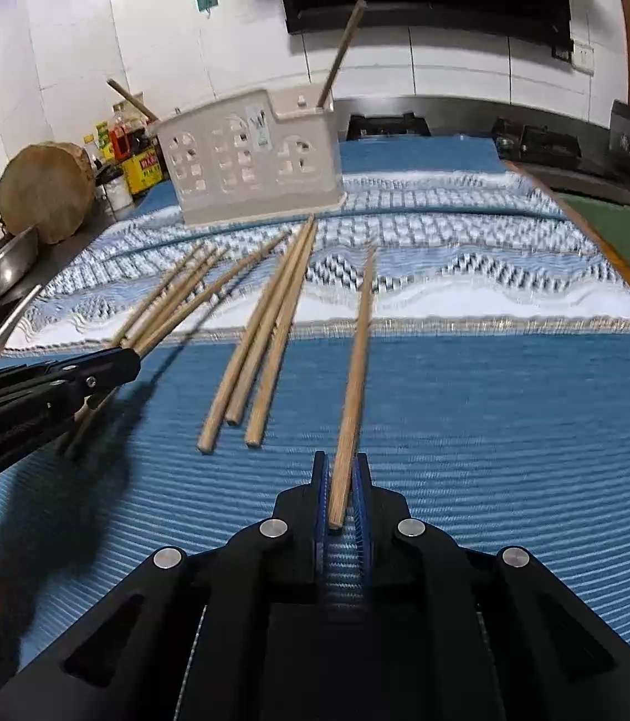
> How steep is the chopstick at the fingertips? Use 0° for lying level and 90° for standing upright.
4°
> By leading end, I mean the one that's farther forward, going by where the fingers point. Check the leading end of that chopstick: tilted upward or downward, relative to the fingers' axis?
up
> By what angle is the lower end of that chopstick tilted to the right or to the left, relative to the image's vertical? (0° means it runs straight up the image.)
8° left
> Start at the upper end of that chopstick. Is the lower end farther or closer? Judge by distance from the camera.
closer
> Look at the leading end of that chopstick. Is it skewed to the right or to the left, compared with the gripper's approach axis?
right
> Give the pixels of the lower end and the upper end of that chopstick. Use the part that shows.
(333, 529) and (372, 244)
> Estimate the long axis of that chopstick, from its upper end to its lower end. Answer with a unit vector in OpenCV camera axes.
[-0.18, 0.69, -0.70]
